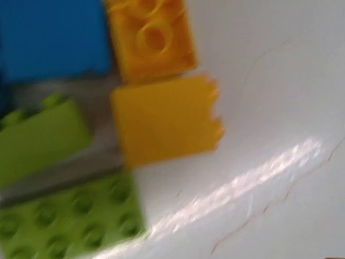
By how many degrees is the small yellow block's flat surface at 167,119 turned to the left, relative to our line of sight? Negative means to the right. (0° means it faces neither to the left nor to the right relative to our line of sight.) -11
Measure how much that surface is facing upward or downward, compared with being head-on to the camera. 2° down
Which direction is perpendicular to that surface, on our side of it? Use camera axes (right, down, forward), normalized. [0.21, 0.07, -0.98]
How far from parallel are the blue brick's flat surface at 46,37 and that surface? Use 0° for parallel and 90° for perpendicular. 1°
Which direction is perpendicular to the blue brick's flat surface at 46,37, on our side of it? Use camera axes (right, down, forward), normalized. [0.21, 0.09, -0.97]
